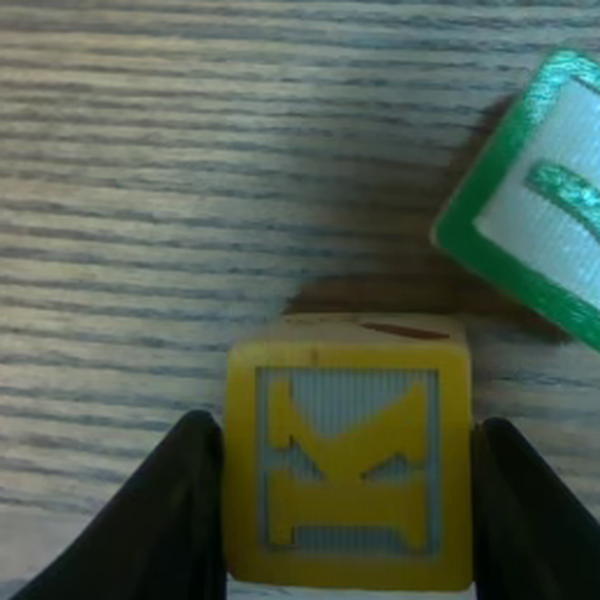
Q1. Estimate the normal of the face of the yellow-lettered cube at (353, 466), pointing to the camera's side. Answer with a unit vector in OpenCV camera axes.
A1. [-0.16, 0.04, -0.99]

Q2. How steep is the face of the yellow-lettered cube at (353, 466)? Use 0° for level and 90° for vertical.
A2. 3°

